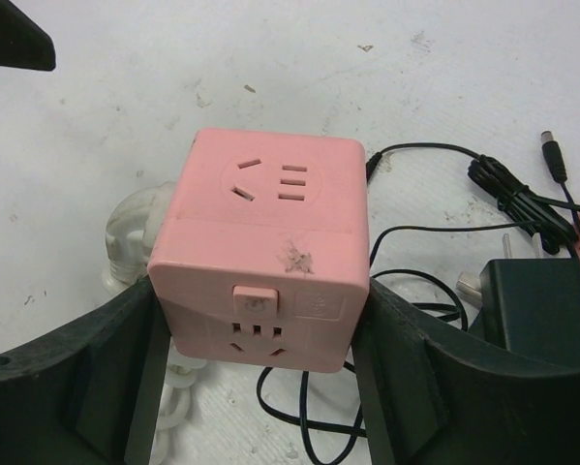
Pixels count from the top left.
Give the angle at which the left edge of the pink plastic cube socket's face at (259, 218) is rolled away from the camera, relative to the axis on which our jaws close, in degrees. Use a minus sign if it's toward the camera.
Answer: 0
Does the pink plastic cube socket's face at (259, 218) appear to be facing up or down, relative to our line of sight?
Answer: Up
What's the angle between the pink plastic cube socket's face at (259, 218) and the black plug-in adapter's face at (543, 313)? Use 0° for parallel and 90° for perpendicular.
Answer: 22 degrees
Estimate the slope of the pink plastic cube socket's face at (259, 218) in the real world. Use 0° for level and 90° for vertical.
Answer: 25 degrees
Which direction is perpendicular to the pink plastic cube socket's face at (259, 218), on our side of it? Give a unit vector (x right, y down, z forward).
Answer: [0.04, -0.64, -0.77]
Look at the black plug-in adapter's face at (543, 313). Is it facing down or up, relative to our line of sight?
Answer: Up
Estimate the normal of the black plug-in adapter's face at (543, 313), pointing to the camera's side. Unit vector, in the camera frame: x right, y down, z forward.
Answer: [-0.22, -0.39, -0.89]
